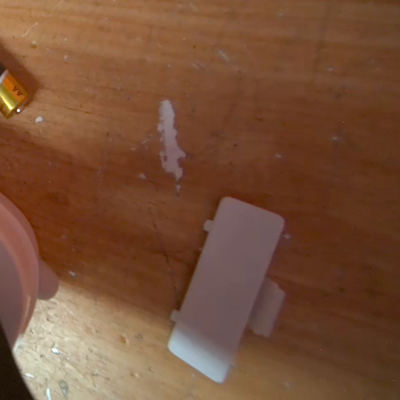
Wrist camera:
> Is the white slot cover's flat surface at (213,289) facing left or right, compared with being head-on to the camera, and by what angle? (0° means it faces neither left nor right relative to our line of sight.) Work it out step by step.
Normal (right, down, forward): (0.06, 0.07, -1.00)
Result: Right by 3°.
